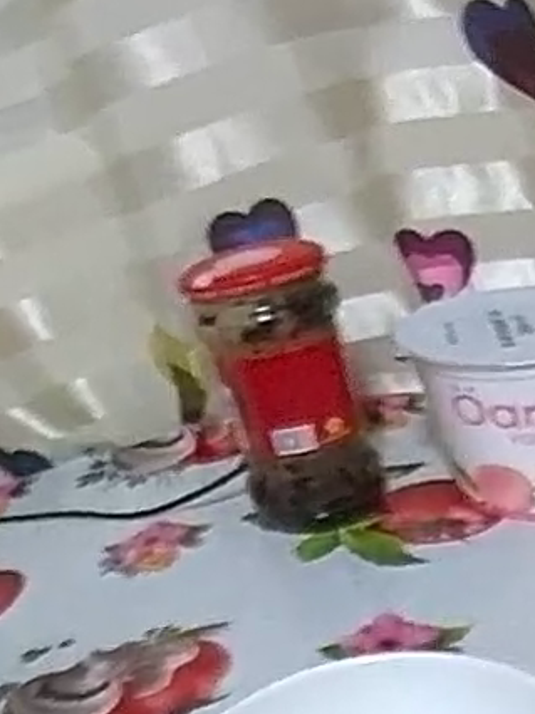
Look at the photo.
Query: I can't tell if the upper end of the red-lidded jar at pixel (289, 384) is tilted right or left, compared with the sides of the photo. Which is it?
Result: left
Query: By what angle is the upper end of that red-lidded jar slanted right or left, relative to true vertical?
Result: 1 deg right
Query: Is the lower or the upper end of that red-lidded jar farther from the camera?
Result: the lower end
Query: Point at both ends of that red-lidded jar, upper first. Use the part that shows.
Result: (250, 245) and (326, 526)
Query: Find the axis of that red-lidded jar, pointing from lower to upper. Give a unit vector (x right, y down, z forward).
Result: [-0.23, -0.92, -0.31]
